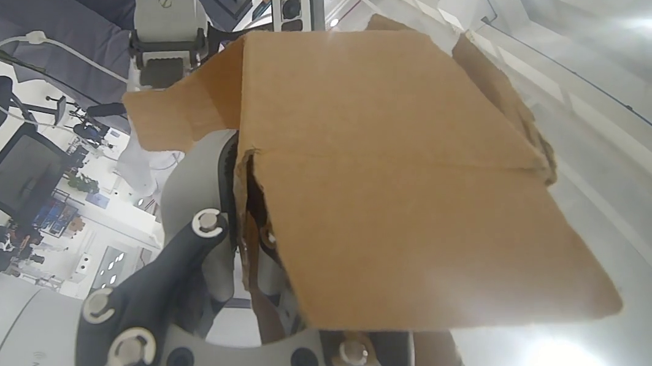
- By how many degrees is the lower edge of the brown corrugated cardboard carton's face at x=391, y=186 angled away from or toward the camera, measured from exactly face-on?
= 32° toward the camera.
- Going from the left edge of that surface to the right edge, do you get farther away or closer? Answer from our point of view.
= Farther away.
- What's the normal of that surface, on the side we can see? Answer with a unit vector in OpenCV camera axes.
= x=0.22, y=-0.49, z=-0.84
